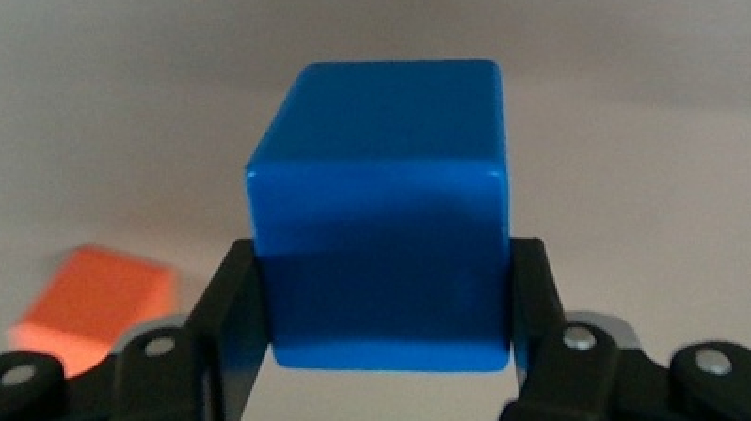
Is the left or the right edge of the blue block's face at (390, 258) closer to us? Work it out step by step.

Normal (right, down, forward): [-0.15, 0.50, -0.86]
Result: right

